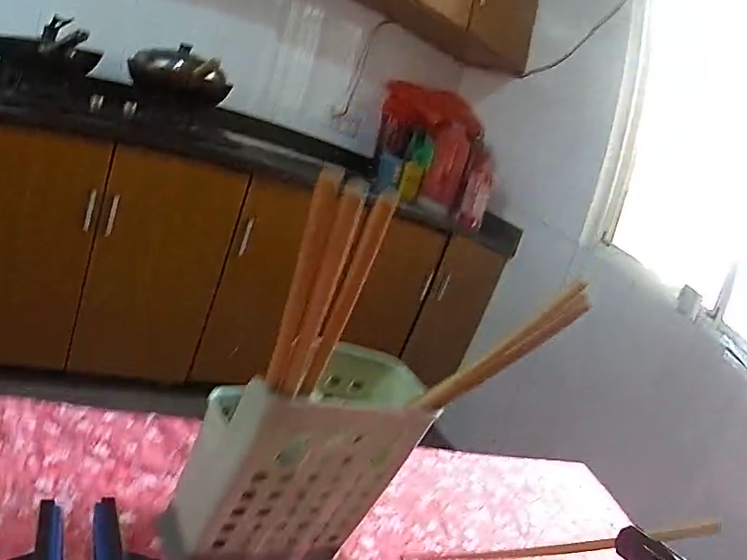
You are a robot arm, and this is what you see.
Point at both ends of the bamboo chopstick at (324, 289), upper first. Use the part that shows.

(356, 183) and (286, 393)

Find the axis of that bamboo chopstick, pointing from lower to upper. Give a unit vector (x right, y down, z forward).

x=0.31, y=-0.72, z=-0.62

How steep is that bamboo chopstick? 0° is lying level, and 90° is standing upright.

62°

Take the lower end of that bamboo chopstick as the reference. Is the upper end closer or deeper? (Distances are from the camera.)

Closer

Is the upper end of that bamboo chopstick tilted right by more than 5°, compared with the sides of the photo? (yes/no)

Yes

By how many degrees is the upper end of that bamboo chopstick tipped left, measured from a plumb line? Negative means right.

3

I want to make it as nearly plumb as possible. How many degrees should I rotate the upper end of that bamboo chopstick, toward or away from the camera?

Turn it 28° away from the camera

